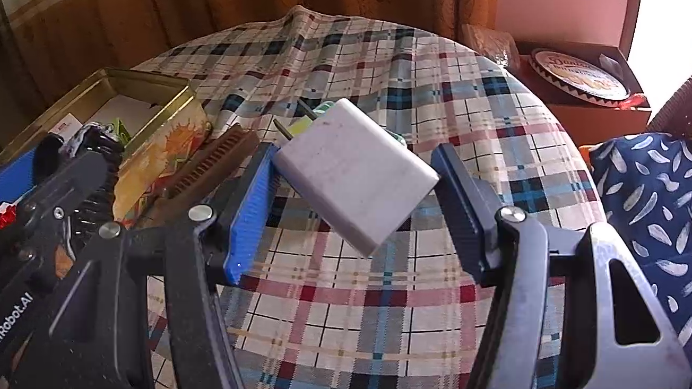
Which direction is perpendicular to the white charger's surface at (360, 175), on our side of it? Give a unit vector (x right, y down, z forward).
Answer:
x=-0.05, y=-0.25, z=-0.97
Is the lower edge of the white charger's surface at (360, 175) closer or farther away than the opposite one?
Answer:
closer
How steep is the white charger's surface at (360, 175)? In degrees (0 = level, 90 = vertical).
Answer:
23 degrees
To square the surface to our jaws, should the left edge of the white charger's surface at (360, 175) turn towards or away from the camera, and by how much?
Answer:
turn it towards the camera by 2 degrees
